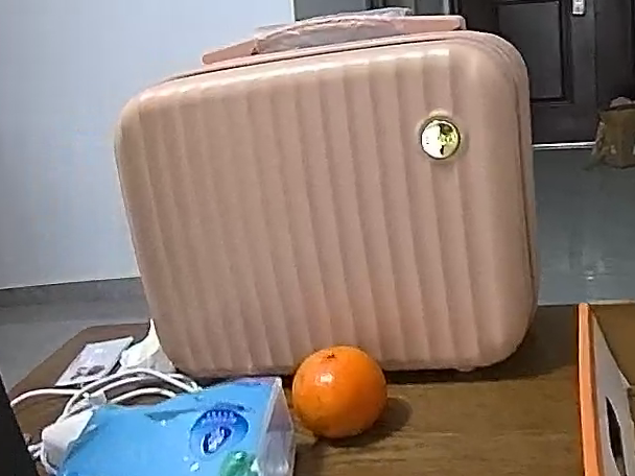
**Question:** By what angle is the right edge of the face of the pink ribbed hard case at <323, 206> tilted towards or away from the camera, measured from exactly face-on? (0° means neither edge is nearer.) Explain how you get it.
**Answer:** Normal (right, down, forward): x=-0.32, y=0.31, z=-0.89
Result: 19° towards

